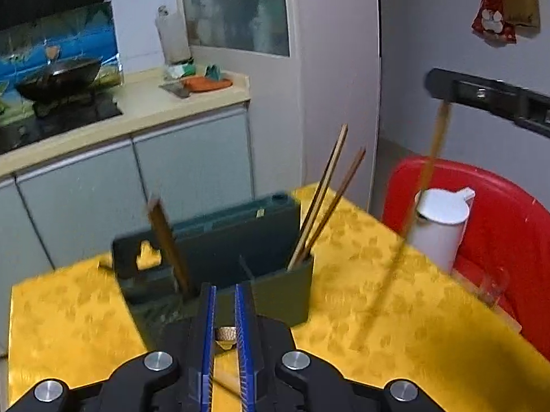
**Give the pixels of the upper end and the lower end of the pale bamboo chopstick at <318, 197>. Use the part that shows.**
<346, 124> and <288, 270>

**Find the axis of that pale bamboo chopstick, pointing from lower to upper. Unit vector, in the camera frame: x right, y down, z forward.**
(0.37, -0.93, -0.07)

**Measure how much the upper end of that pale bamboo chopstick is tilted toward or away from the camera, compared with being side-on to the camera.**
0 deg

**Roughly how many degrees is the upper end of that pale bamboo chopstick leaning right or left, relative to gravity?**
right by 22 deg

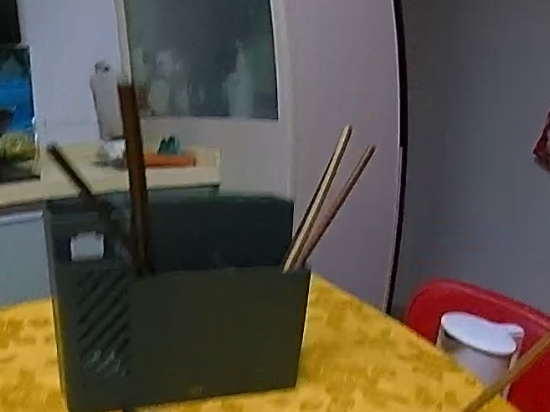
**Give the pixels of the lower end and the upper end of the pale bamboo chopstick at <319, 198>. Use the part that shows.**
<285, 270> and <349, 125>

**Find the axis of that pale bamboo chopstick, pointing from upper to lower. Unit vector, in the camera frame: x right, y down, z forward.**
(-0.42, 0.84, -0.33)

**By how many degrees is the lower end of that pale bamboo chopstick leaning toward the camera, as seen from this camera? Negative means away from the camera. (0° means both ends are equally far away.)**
23

